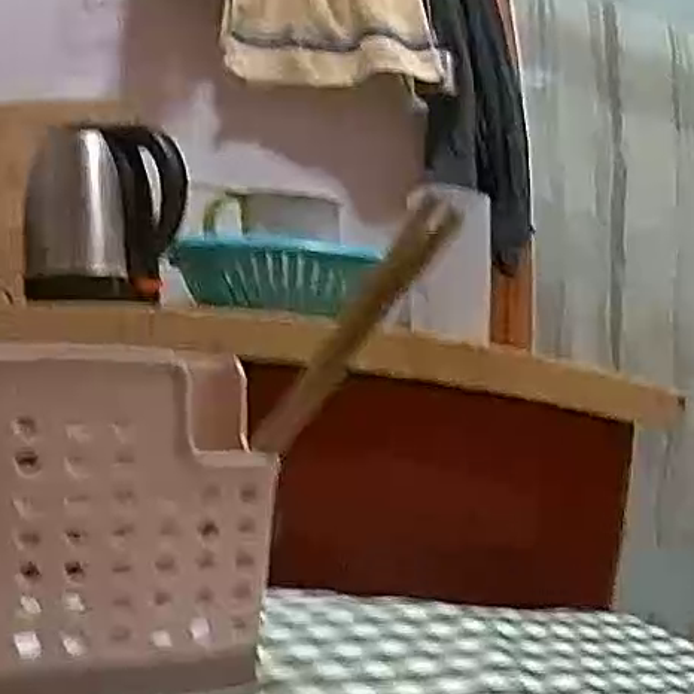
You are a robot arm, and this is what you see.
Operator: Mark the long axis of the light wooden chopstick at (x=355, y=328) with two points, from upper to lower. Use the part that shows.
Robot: (x=446, y=202) and (x=261, y=455)
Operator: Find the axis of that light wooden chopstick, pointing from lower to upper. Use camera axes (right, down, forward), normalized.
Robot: [0.59, -0.80, -0.12]
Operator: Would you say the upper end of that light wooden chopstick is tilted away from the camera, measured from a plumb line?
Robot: No
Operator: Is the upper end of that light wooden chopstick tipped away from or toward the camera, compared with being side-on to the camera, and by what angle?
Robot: 6° toward
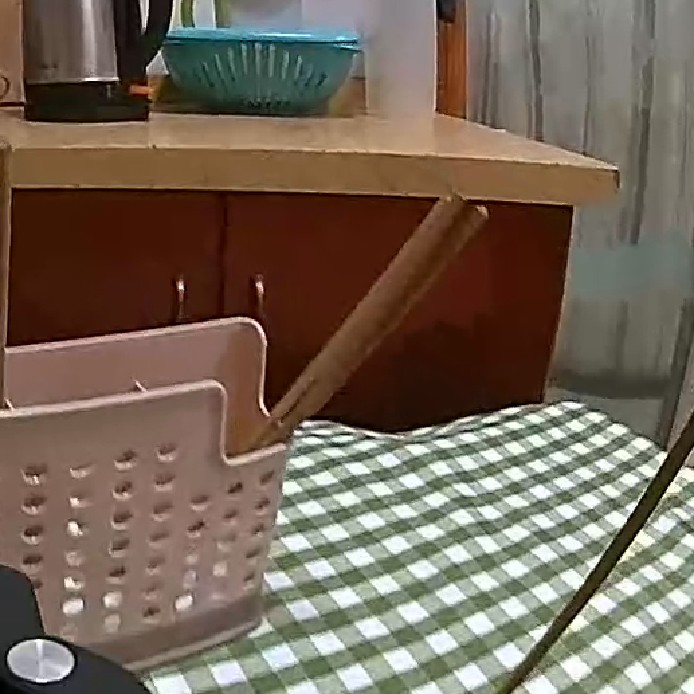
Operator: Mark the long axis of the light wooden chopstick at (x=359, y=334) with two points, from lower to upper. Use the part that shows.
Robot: (x=238, y=464) and (x=471, y=196)
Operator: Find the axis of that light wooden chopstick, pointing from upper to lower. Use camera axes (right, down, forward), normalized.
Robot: [-0.65, 0.69, 0.33]
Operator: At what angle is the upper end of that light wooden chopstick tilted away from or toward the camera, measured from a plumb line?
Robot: 4° toward
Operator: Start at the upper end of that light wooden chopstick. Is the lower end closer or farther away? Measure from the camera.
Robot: Farther away
